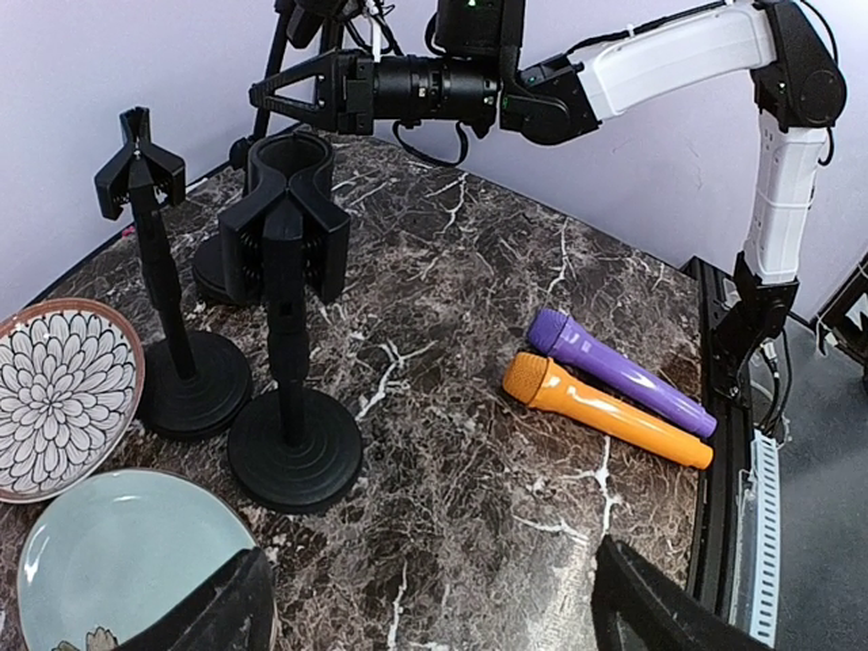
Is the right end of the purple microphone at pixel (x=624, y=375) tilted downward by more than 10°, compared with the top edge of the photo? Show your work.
Ends: right (x=714, y=430); left (x=534, y=322)
Result: Yes
